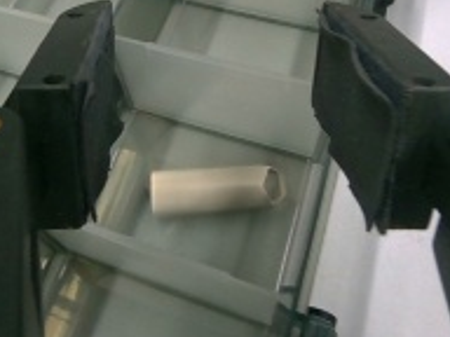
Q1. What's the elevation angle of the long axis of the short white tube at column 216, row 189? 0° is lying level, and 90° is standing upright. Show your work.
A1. Ends: left column 150, row 194; right column 283, row 185
Axis, right to left (right, down, forward): (-1.00, 0.07, -0.01)
Up: (-0.01, -0.37, -0.93)
Result: 1 degree.

